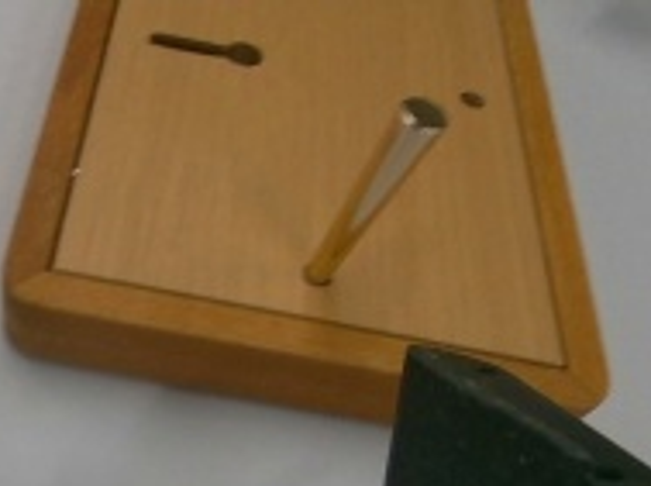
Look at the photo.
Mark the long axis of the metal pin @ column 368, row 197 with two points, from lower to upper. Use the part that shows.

column 311, row 282 and column 431, row 102

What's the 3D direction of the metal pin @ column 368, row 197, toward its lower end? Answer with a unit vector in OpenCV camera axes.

(-0.38, 0.60, 0.70)

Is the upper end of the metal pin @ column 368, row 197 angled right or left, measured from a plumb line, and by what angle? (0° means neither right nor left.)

Right by 5 deg

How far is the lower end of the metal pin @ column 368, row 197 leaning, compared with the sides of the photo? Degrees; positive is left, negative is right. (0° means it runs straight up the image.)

34

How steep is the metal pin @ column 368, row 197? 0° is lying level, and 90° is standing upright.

85 deg

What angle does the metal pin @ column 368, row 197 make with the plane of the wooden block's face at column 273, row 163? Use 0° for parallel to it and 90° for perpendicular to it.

86 deg

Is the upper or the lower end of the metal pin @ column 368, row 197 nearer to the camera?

Upper

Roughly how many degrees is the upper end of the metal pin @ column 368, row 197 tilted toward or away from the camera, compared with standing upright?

Toward by 2 deg

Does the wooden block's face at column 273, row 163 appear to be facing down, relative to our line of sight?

No

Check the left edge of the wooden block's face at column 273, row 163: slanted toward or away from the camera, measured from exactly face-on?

Toward

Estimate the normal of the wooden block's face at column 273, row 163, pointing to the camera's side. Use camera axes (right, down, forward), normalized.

(0.32, -0.64, -0.69)

